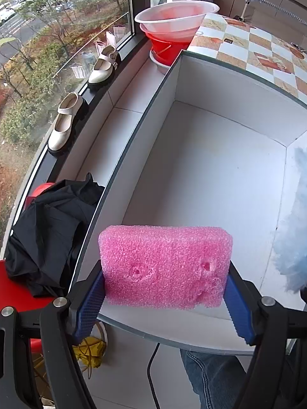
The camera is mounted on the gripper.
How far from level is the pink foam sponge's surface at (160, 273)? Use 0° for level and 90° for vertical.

20°

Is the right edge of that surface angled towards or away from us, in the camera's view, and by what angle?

3° towards

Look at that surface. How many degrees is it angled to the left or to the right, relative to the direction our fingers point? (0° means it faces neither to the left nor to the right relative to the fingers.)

2° left

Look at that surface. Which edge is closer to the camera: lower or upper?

upper

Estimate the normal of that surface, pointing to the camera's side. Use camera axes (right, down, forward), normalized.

(-0.08, 0.14, -0.99)

